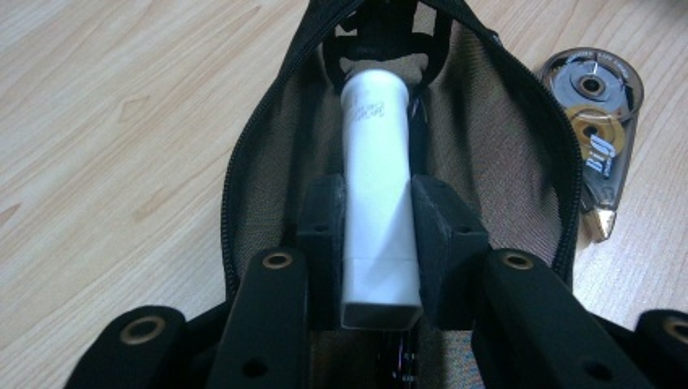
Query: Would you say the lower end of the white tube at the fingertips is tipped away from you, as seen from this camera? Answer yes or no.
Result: no
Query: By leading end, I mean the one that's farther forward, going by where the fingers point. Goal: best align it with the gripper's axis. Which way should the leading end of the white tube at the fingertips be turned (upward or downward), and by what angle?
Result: turn it 45 degrees downward
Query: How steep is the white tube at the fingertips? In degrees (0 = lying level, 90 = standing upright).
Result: 4 degrees
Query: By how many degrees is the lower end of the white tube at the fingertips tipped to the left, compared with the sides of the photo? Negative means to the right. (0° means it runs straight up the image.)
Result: -2
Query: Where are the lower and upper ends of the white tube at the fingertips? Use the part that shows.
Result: (x=381, y=328) and (x=373, y=70)
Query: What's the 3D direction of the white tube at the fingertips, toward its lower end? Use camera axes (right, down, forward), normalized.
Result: (-0.02, 0.89, -0.46)
